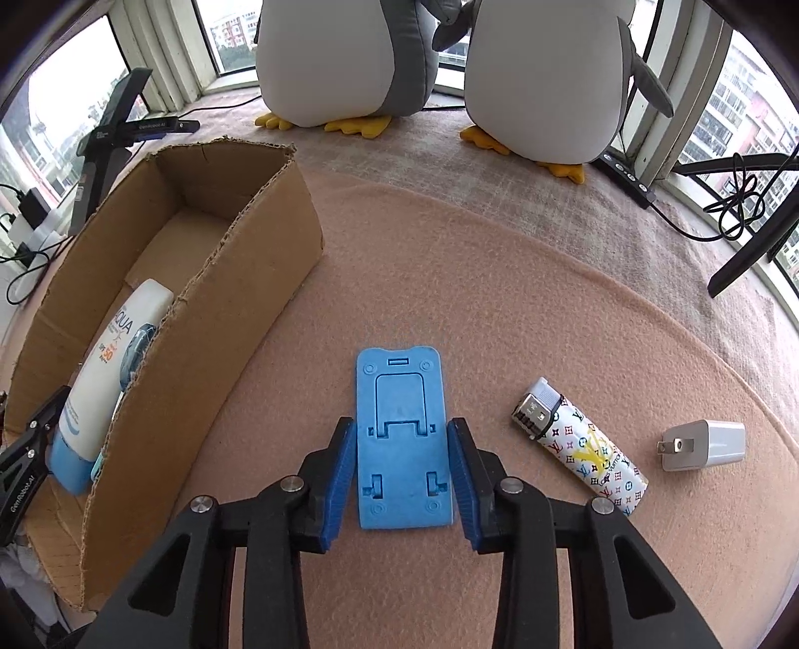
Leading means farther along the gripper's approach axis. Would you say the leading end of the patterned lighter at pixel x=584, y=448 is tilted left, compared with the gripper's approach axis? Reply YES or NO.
YES
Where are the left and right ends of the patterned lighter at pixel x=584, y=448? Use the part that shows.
x=526, y=392 and x=639, y=504
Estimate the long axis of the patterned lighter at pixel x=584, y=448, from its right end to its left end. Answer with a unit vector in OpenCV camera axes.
(-0.70, -0.62, 0.35)
